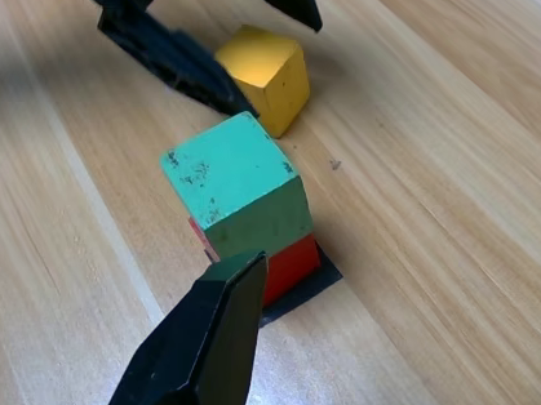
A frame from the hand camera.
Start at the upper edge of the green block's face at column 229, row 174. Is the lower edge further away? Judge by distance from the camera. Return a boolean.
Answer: false
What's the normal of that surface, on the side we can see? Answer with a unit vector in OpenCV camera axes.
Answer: x=-0.18, y=-0.59, z=-0.79
